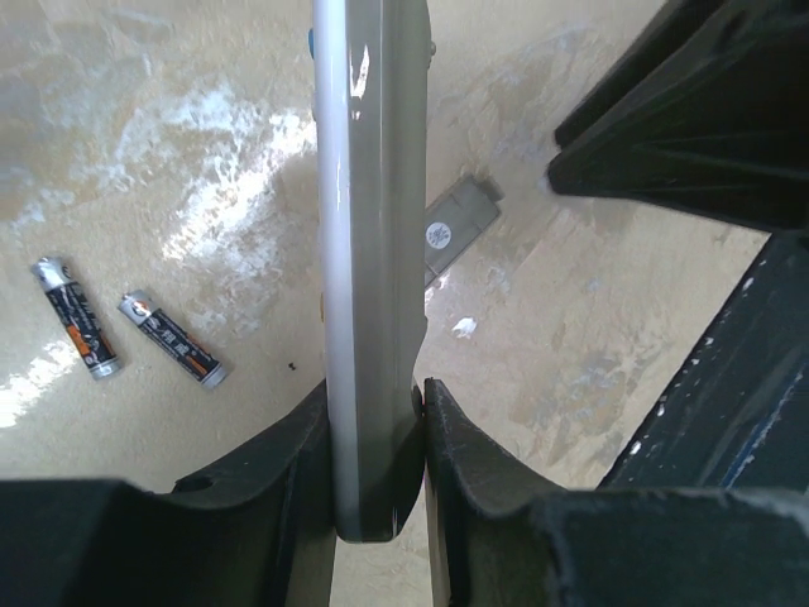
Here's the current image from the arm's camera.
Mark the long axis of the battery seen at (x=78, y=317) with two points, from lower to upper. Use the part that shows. (x=109, y=375) and (x=44, y=256)
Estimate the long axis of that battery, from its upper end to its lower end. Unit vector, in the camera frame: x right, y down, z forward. x=0.40, y=0.91, z=0.13
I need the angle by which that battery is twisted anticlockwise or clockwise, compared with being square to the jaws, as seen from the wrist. anticlockwise by 30 degrees
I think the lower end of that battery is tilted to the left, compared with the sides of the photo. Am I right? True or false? false
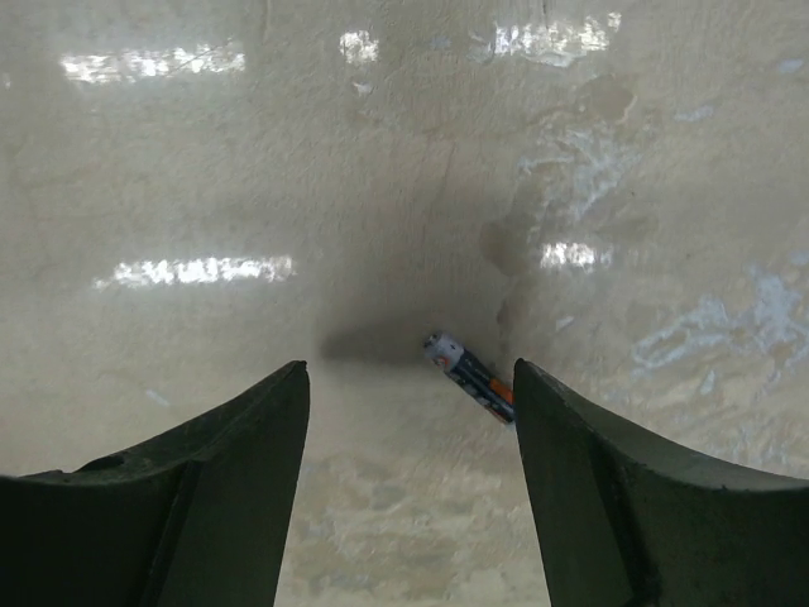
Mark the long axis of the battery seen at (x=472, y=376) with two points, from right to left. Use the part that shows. (x=518, y=416) and (x=428, y=338)
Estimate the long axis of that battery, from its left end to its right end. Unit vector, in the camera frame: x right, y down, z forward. x=0.74, y=0.64, z=0.20
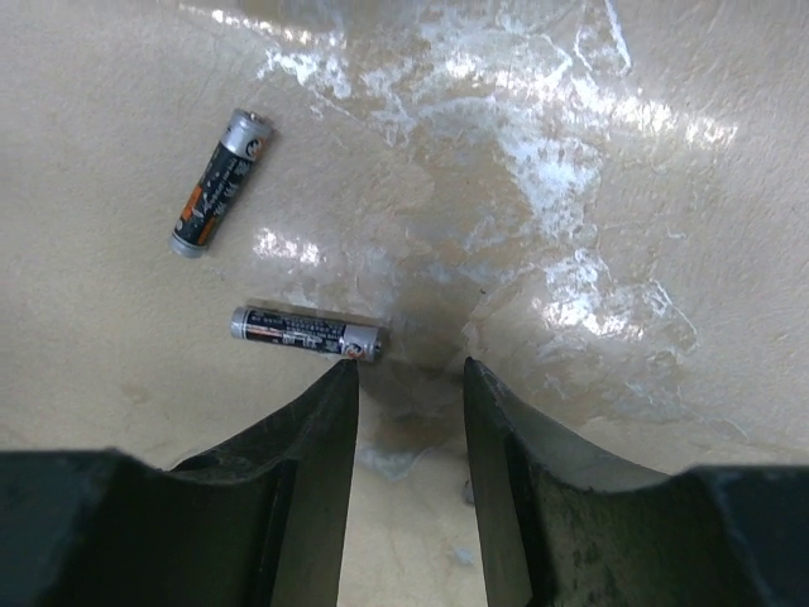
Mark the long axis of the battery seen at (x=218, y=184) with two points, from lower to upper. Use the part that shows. (x=180, y=253) and (x=257, y=115)
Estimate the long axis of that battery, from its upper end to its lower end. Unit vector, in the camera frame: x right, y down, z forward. x=-0.58, y=0.76, z=0.30
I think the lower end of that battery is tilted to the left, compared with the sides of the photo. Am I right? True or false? true
